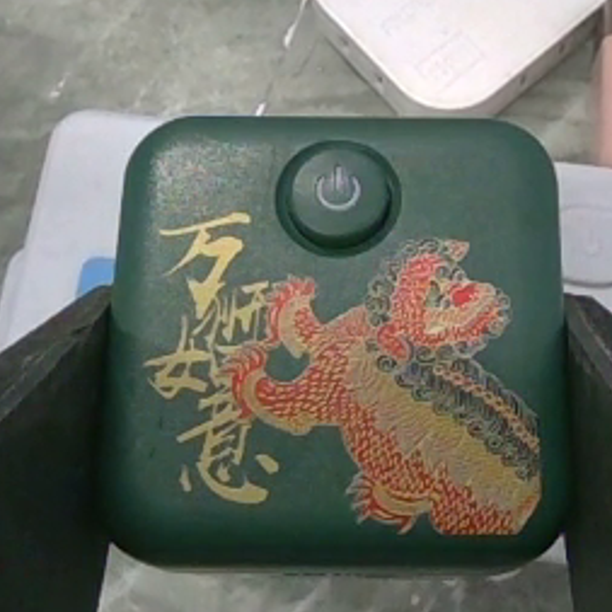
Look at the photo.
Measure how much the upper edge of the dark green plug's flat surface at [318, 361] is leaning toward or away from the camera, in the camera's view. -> 6 degrees away from the camera
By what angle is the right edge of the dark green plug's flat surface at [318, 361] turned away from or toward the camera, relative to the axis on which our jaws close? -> 1 degree away from the camera
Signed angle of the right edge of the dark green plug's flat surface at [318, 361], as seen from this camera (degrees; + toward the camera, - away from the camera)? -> 3
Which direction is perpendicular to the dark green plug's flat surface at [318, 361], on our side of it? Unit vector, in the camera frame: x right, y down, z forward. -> (-0.07, -0.15, -0.99)
